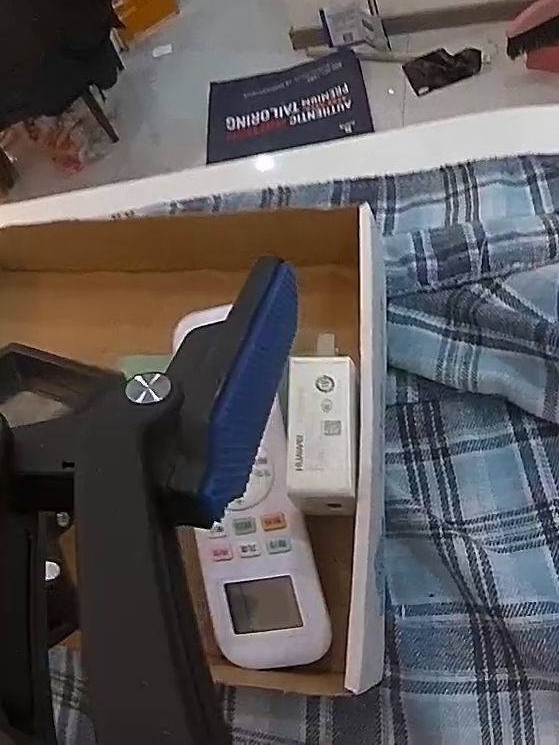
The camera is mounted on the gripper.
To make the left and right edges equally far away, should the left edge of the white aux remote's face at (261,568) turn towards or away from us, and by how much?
Turn it 19° towards us.

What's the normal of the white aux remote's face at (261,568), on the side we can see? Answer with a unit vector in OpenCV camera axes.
(-0.29, -0.34, -0.90)

